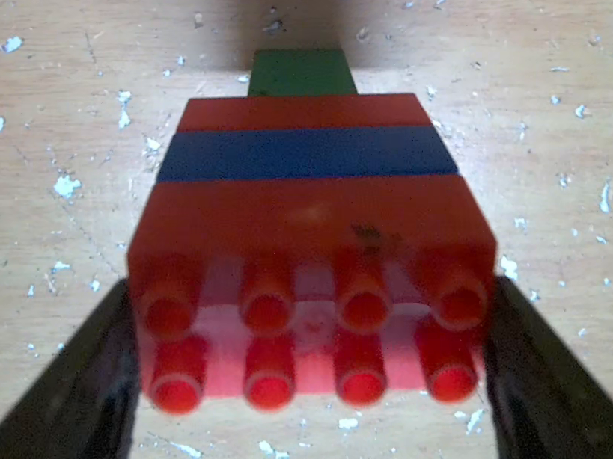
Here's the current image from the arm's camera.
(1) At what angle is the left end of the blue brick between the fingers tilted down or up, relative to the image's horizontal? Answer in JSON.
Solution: {"direction": "down", "degrees": 3}
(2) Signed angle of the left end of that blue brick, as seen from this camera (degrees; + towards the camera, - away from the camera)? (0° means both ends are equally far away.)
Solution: 3
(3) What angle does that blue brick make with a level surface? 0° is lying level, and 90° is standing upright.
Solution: 0°
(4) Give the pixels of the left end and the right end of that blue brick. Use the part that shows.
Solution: column 158, row 161 and column 455, row 147
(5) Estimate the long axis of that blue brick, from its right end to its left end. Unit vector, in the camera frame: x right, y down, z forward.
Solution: (-1.00, 0.05, -0.04)
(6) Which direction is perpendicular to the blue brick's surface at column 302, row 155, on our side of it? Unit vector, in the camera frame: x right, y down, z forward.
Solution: (-0.01, -0.74, -0.67)
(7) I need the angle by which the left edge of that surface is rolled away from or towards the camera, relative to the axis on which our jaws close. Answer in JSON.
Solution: {"direction": "away", "degrees": 1}
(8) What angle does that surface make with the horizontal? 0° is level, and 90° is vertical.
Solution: 85°
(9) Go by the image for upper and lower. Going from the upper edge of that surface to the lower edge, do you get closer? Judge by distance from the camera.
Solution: Yes
